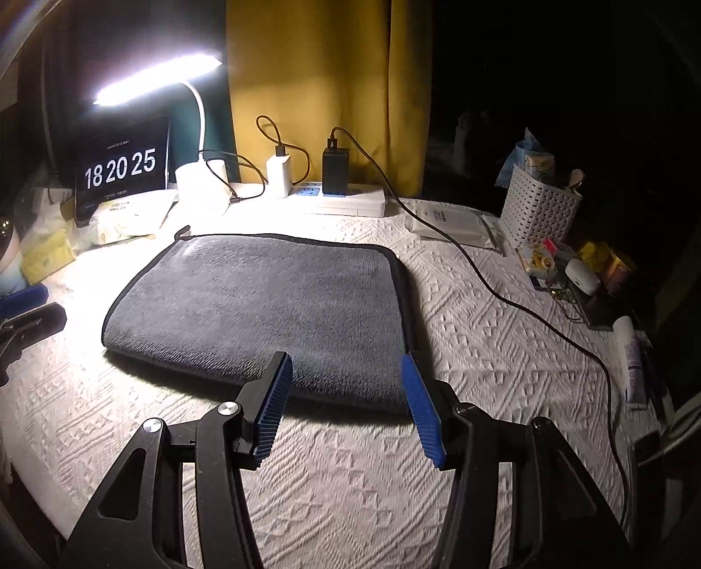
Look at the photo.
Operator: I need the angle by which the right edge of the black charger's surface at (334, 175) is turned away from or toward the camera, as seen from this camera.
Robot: 4° toward
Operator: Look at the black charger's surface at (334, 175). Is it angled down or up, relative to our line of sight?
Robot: Down
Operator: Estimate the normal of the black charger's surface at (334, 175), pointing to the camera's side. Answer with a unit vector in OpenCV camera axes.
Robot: [-0.02, 0.67, -0.74]
